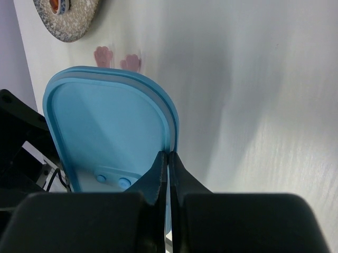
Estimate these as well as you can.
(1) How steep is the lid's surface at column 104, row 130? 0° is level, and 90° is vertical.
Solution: 29°
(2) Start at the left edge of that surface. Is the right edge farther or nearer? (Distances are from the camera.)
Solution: nearer
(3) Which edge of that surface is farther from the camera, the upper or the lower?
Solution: the lower edge
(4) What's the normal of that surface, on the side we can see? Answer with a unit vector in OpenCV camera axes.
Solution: (-0.26, 0.49, -0.83)
